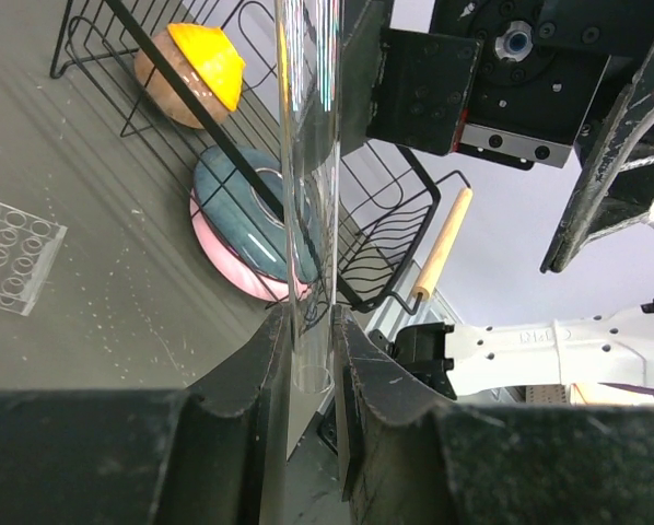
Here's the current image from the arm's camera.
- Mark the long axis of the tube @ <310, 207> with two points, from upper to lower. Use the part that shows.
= <307, 0> and <313, 393>
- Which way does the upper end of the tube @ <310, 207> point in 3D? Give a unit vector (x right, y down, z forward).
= [0.01, -0.80, -0.60]
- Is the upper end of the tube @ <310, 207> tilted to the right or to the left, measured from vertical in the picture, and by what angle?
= left by 1°
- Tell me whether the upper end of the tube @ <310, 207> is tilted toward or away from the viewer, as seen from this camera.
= toward
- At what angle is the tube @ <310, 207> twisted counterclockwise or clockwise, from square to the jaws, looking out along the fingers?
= 0°
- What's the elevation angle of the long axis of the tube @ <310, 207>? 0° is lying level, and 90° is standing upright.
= 45°
